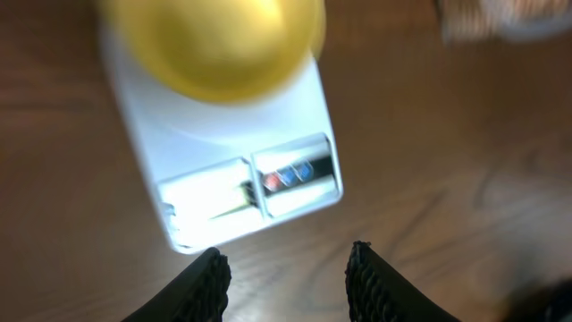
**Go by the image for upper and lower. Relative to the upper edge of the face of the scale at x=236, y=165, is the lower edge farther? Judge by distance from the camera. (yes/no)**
Yes

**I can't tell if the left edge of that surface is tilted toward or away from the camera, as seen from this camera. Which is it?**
Toward

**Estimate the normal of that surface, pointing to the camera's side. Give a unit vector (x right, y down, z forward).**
x=0.32, y=0.15, z=-0.93

